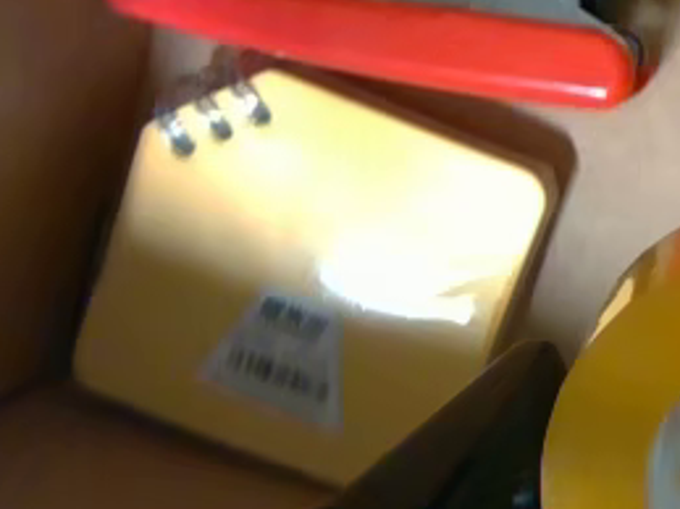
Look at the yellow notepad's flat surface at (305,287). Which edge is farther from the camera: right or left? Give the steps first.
Normal (right, down, forward): [-0.44, 0.33, -0.83]
Result: The left edge.

